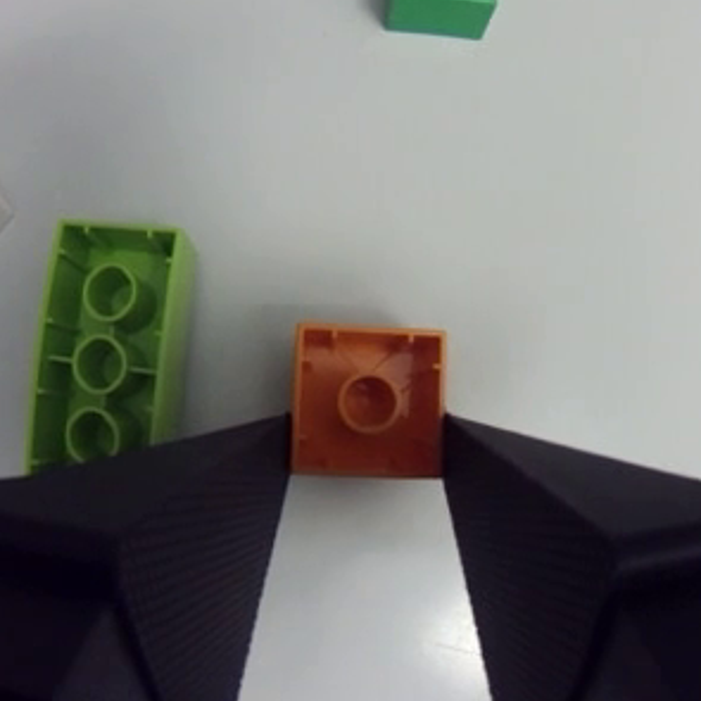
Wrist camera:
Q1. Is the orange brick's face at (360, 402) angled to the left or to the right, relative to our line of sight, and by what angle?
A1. 1 deg to the right

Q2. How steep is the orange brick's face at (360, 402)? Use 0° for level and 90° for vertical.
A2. 6 deg

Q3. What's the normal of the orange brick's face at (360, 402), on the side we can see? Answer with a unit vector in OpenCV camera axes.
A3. (0.00, -0.19, -0.98)

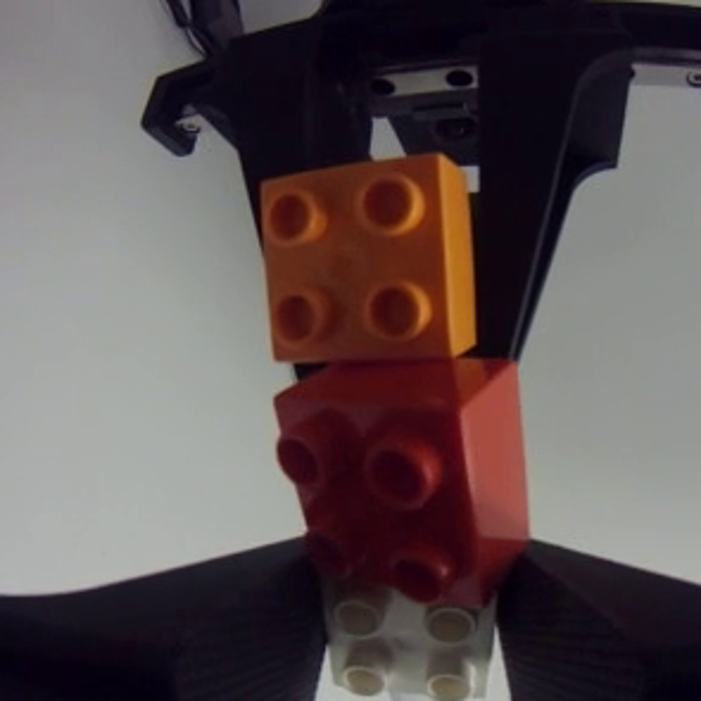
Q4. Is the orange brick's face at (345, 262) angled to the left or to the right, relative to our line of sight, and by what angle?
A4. 17 deg to the left

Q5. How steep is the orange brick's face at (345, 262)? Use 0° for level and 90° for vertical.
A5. 83 deg

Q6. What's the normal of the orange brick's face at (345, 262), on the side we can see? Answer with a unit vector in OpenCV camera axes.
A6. (-0.29, 0.11, -0.95)

